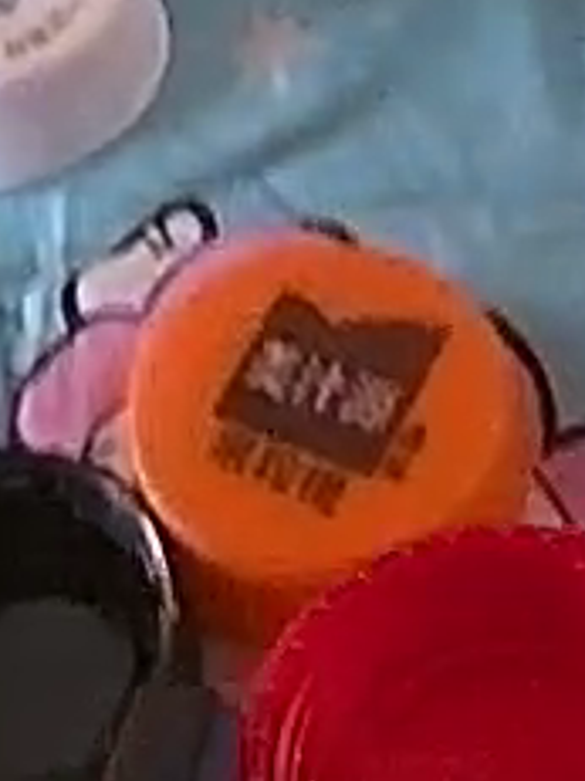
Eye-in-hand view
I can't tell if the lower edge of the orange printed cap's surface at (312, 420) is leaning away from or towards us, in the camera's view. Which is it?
towards us
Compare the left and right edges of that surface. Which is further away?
the left edge
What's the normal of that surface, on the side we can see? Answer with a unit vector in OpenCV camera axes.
[-0.15, -0.50, -0.85]
